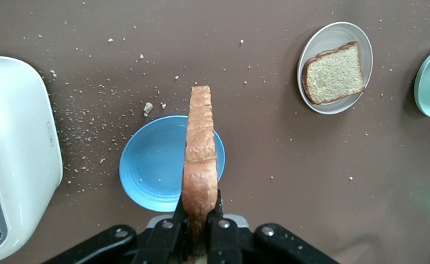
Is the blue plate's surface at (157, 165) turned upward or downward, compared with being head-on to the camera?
down

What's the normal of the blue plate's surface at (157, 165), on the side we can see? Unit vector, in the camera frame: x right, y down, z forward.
[0.30, 0.37, -0.88]

